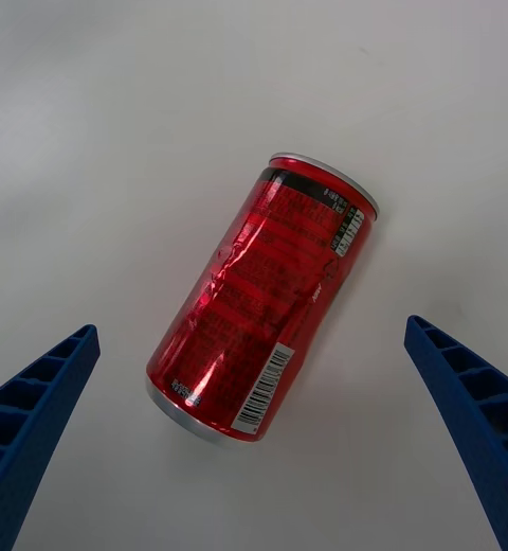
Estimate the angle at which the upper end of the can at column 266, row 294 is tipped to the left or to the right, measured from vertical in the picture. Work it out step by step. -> Ends: upper column 334, row 168; lower column 192, row 432
Result: To the right by 28 degrees.
